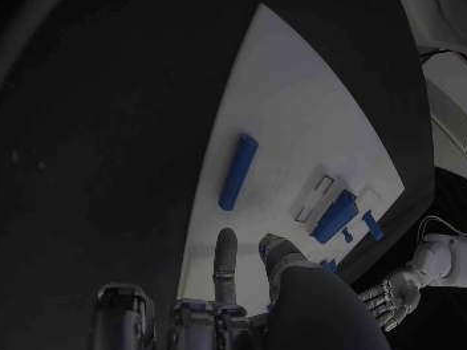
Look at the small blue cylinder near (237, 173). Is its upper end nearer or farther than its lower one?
nearer

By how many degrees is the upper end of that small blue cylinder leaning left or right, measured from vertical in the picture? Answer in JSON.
{"direction": "right", "degrees": 20}

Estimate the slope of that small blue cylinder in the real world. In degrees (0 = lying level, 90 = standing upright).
1°

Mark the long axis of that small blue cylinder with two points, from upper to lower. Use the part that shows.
(251, 136) and (224, 209)

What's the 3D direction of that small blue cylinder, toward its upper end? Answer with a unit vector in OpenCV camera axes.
[0.36, -0.83, -0.42]

